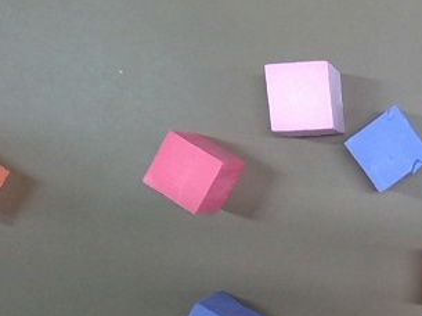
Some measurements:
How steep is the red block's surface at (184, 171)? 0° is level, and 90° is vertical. 1°
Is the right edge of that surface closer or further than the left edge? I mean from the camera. closer
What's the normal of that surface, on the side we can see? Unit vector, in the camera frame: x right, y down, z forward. (-0.40, -0.03, -0.91)
